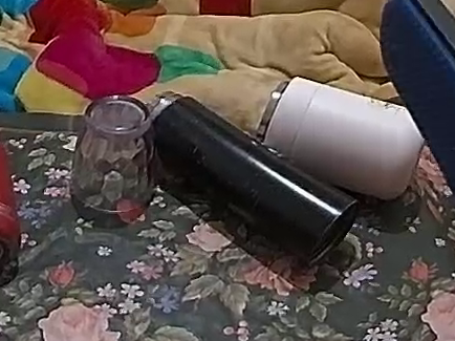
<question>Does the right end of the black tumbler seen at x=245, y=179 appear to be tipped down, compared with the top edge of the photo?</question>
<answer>yes</answer>
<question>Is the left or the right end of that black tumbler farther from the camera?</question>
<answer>the left end</answer>
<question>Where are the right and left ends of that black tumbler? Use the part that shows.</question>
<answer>x=337, y=245 and x=155, y=109</answer>
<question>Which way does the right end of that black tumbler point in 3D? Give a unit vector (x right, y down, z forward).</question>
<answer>[0.70, 0.57, -0.42]</answer>
